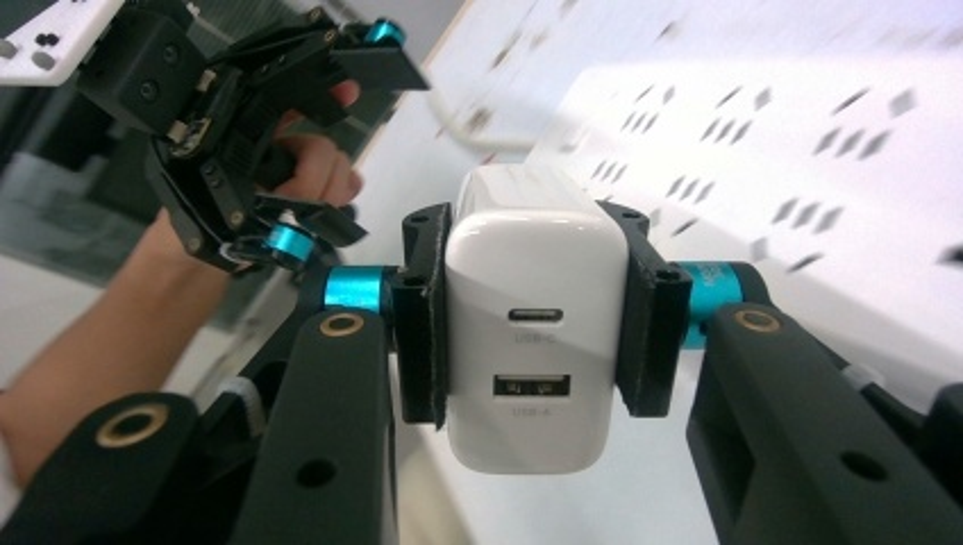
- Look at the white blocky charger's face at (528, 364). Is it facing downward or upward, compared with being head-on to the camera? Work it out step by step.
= Normal (right, down, forward): x=-0.03, y=0.30, z=-0.95
Result: down
